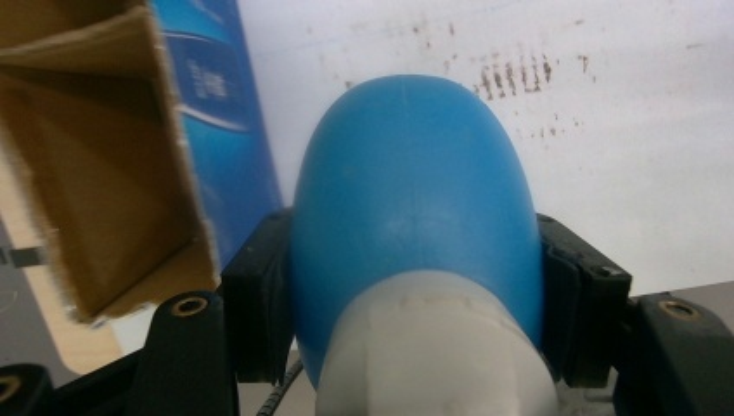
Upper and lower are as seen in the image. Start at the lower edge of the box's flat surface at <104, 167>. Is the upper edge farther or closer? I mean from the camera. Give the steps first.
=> Normal (right, down, forward): (0.98, -0.18, -0.06)
Result: Farther.
